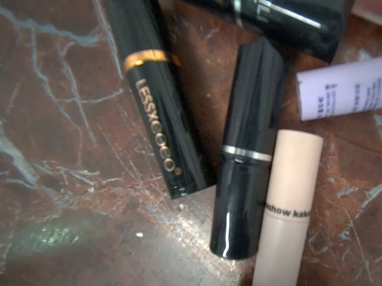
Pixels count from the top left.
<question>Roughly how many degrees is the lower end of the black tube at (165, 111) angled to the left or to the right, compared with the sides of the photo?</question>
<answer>20° right.</answer>
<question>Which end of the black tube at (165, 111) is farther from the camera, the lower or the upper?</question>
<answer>Upper.</answer>
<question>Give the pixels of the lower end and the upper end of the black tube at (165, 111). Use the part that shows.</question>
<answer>(194, 191) and (124, 0)</answer>
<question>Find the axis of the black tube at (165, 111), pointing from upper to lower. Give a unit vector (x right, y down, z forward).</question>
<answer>(0.30, 0.93, -0.20)</answer>
